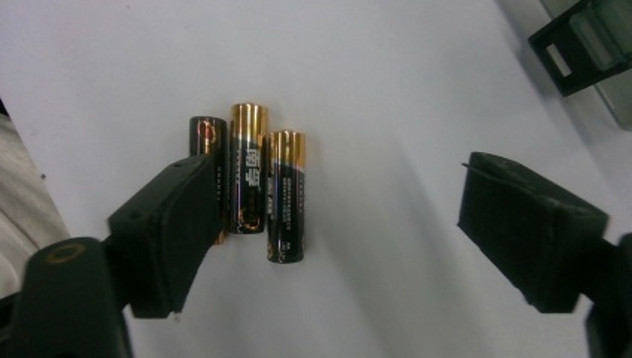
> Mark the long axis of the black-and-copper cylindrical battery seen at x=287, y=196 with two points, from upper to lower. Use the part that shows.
x=288, y=131 and x=286, y=263
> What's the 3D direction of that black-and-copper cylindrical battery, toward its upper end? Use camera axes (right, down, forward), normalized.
[0.01, -1.00, 0.00]
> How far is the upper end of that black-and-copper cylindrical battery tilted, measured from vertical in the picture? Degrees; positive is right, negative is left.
1
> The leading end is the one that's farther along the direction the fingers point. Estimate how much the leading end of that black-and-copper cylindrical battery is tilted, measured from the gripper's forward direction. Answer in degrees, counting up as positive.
72
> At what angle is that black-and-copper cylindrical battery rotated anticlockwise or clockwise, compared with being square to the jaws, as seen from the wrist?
0°.
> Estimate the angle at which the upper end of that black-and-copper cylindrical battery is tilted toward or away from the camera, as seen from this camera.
3° toward.
